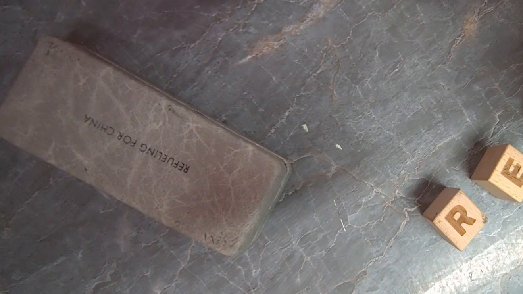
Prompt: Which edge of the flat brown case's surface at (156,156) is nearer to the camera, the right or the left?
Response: Right

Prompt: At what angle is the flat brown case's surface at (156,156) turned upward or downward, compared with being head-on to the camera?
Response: 3 deg up

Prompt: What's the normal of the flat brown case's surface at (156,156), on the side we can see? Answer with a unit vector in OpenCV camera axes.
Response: [-0.30, -0.08, -0.95]

